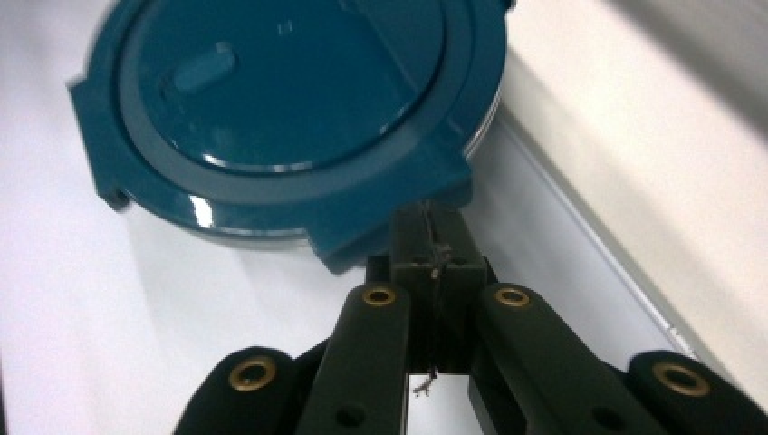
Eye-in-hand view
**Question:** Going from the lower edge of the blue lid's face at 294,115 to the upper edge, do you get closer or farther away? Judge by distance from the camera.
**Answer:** Farther away.

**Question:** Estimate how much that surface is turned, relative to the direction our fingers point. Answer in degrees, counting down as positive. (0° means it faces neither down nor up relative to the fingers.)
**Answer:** -36

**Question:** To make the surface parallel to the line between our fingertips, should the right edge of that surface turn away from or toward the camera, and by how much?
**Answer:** Turn it 5 deg away from the camera.

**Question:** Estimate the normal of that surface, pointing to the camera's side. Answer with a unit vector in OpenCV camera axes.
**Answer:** (-0.07, -0.32, -0.94)

